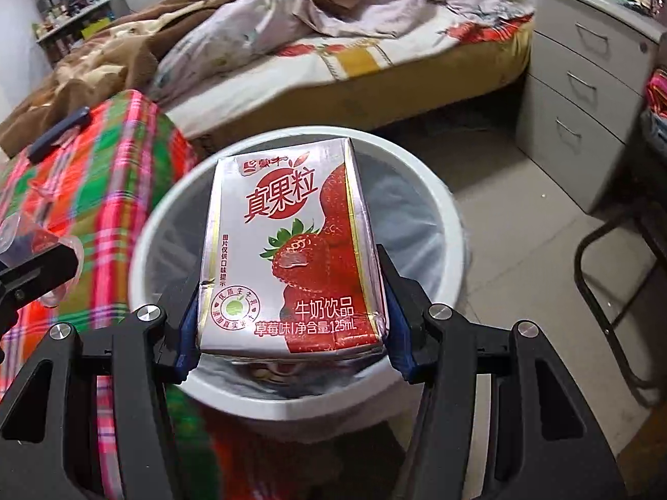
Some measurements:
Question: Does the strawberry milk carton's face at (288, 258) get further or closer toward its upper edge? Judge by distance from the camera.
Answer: further

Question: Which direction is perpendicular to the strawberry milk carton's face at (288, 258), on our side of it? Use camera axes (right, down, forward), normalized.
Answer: x=-0.07, y=-0.37, z=-0.93

